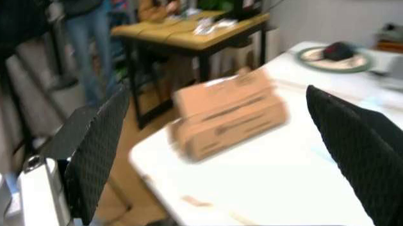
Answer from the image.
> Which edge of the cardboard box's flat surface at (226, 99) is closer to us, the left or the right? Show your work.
Normal (right, down, forward): (0.14, -0.54, -0.83)
Result: The left edge
